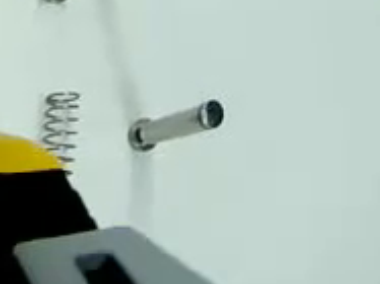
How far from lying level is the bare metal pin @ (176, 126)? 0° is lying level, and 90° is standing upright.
89°
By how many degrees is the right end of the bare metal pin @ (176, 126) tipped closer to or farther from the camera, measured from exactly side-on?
56° closer
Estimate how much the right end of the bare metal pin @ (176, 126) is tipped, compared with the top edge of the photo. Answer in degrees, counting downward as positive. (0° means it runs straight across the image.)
-17
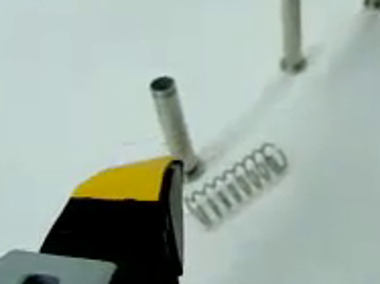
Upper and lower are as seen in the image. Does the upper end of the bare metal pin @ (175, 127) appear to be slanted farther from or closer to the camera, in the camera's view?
Closer
